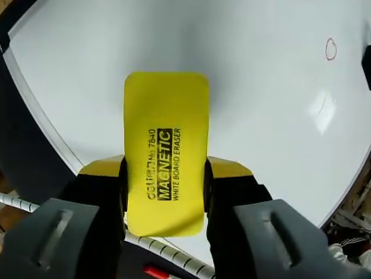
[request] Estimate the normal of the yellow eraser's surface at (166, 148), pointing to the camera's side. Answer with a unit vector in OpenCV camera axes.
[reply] [0.12, 0.14, -0.98]
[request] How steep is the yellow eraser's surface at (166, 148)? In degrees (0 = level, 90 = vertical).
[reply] 5°
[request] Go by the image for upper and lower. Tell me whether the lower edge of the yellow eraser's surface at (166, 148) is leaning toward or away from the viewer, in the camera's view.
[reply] away from the viewer
